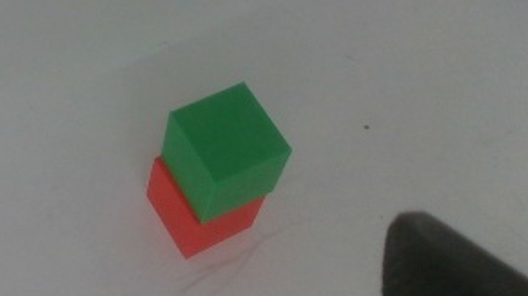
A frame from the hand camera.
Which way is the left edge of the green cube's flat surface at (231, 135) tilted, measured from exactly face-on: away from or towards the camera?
Towards.

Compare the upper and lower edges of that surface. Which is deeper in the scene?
Upper.

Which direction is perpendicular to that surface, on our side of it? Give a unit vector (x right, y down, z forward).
[0.21, -0.38, -0.90]

